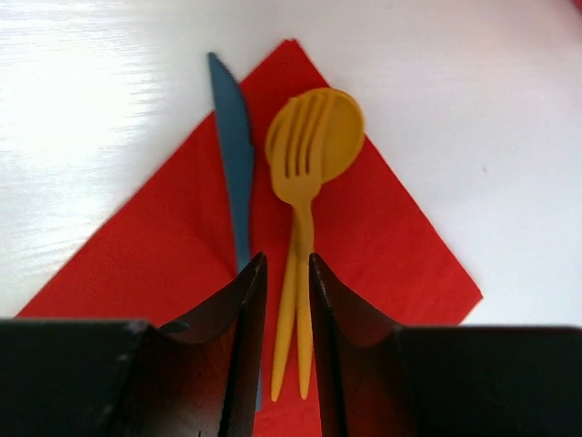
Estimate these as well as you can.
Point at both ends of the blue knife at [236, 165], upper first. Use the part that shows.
[227, 52] and [245, 270]
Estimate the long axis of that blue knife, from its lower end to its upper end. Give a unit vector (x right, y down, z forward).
x=-0.03, y=-0.93, z=-0.37
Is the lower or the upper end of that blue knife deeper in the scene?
lower
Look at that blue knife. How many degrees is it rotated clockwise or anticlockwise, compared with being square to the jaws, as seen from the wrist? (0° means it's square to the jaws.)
anticlockwise by 2 degrees
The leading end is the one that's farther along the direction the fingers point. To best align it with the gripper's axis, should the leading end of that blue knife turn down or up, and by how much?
turn it down by 62 degrees
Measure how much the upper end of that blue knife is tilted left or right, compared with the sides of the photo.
left by 5 degrees
